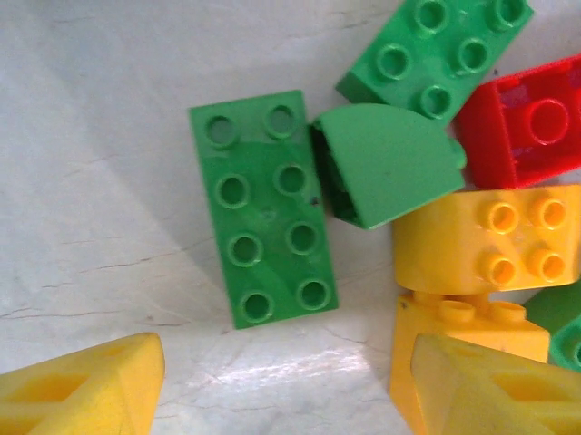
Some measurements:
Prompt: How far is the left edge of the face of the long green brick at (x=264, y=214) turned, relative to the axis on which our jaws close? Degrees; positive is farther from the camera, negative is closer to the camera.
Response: -6

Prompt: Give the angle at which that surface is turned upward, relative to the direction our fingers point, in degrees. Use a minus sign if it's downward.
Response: 19

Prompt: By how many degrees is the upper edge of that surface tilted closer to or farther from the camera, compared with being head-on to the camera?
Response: closer to the camera by 6°

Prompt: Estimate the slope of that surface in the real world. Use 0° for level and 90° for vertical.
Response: 0°

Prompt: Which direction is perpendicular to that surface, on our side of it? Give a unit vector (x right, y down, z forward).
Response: x=0.12, y=0.11, z=-0.99

